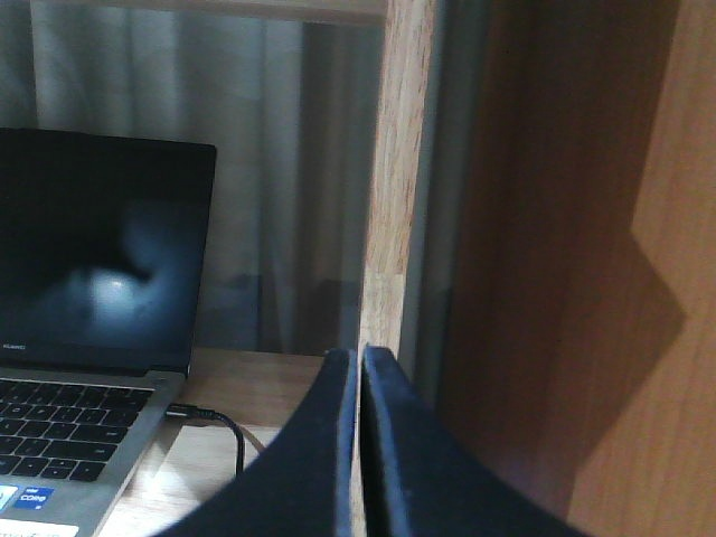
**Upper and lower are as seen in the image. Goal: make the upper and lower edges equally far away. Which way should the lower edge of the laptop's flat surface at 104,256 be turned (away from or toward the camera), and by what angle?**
turn it away from the camera by 13°

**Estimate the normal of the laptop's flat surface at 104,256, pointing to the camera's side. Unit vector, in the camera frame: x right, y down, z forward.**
[0.01, -0.18, -0.98]

